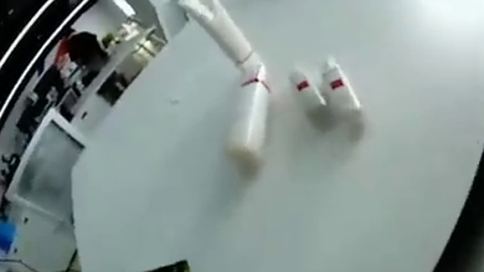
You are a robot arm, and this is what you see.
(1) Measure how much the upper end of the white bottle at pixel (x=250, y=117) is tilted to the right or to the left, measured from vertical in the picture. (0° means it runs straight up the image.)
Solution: To the right by 9 deg.
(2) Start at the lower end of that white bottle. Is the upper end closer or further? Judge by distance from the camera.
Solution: Further.
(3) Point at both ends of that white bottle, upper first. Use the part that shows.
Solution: (x=259, y=64) and (x=243, y=170)
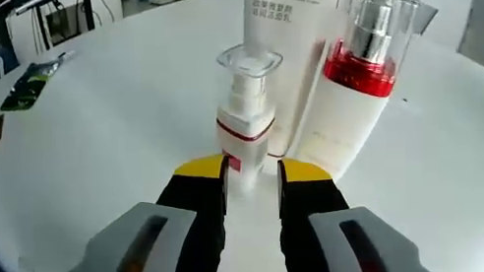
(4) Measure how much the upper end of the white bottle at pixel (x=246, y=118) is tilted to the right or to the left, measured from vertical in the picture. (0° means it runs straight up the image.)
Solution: To the right by 2 deg.
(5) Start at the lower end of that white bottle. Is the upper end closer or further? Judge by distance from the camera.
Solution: Closer.
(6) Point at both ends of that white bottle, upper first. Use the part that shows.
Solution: (x=249, y=46) and (x=243, y=190)
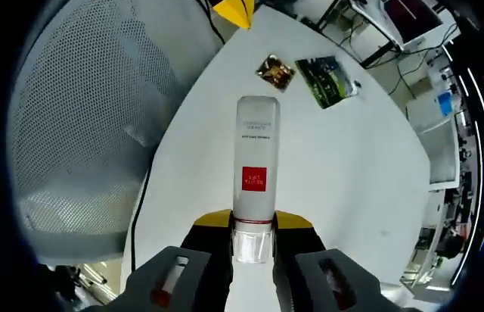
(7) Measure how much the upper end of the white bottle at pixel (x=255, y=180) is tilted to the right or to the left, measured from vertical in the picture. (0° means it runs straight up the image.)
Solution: To the right by 3 deg.
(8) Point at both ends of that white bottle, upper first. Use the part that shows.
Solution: (x=259, y=96) and (x=249, y=262)
